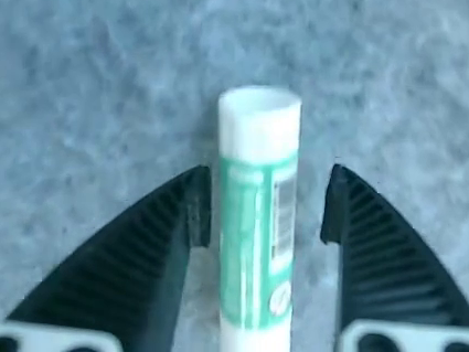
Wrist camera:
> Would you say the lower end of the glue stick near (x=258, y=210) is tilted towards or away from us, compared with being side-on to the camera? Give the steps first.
Ends: lower (x=258, y=351); upper (x=258, y=86)
Axis, upper to lower (right, down, forward): (0.01, 0.90, 0.43)
Result: away from us
